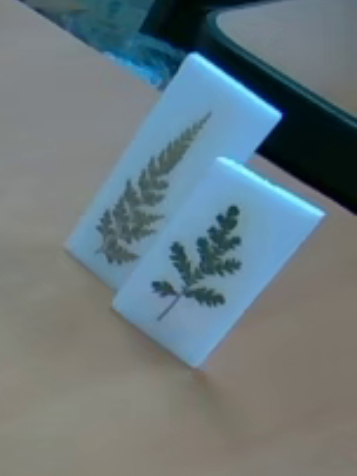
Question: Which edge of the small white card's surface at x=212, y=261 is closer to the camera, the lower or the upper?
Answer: Upper.

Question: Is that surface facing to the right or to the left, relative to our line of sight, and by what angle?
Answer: Left by 24 degrees.

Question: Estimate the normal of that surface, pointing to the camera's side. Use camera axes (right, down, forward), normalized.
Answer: x=-0.42, y=0.23, z=-0.88

